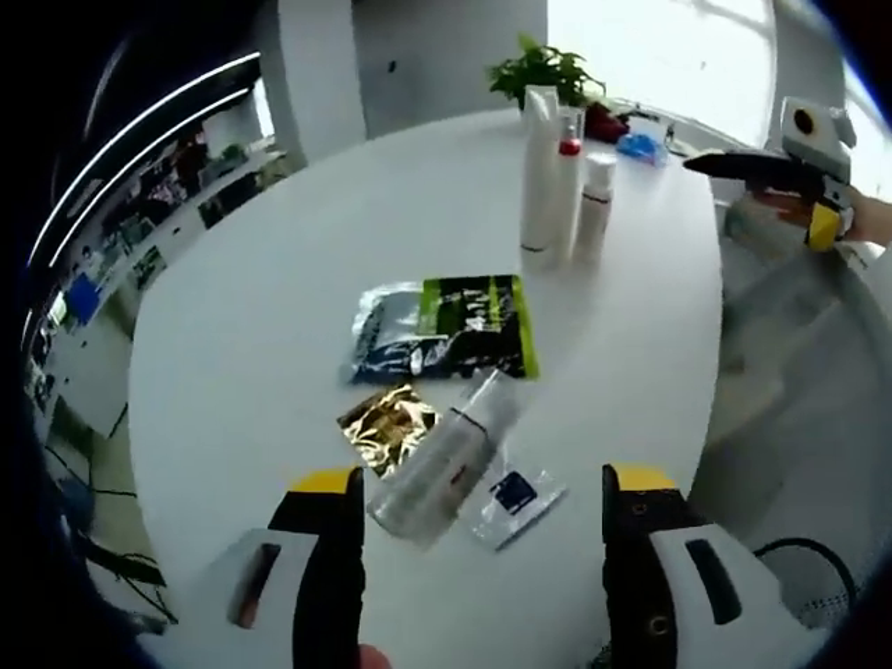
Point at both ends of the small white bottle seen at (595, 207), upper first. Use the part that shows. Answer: (601, 153) and (587, 262)
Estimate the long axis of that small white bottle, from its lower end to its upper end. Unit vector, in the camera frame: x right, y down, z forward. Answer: [-0.15, -0.69, -0.71]
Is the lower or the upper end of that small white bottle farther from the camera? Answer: Lower.
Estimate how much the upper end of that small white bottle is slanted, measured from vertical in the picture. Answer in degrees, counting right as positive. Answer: 7
